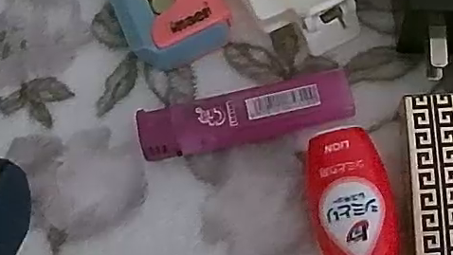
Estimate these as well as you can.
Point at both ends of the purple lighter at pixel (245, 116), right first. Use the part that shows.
(349, 88) and (139, 142)
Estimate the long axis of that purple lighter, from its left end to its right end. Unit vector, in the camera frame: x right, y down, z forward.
(0.97, -0.25, -0.08)
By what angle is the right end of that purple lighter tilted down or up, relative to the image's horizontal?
up by 14°
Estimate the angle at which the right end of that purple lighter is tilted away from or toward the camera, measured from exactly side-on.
toward the camera by 2°
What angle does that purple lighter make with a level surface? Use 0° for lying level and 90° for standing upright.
0°
